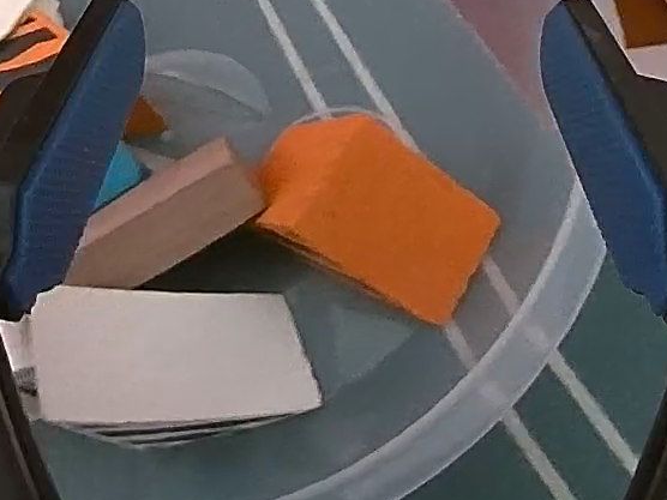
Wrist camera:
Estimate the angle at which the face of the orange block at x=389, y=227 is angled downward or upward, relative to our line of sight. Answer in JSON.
{"direction": "down", "degrees": 4}
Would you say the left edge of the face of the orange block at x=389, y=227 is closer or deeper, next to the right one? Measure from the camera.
Closer.
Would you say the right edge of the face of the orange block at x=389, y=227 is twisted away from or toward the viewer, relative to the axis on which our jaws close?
Away.
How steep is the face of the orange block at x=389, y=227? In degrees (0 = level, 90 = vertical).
45°.
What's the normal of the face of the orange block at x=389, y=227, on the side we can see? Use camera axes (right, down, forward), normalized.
(0.42, 0.10, -0.90)
